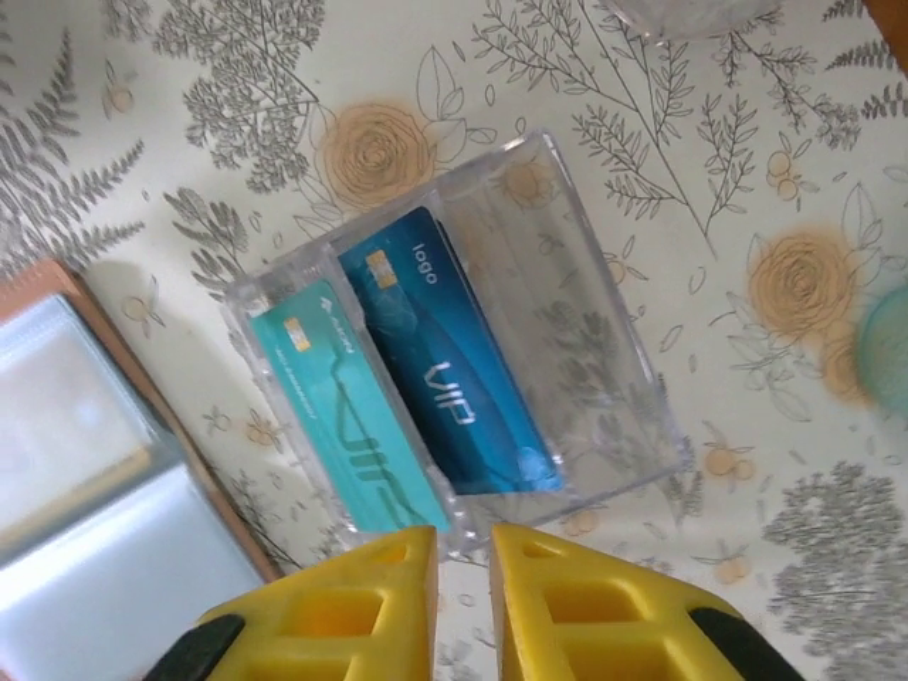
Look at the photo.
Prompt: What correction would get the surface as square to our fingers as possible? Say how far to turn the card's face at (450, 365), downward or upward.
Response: Turn it upward by 1°.

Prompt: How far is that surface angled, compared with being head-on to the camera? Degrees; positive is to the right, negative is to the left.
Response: -37

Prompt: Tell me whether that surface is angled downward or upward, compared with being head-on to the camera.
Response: Downward.

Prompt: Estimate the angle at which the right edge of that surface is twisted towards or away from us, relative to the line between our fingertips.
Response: Towards us by 33°.

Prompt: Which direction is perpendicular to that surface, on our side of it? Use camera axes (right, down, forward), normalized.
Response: (-0.55, 0.37, -0.75)

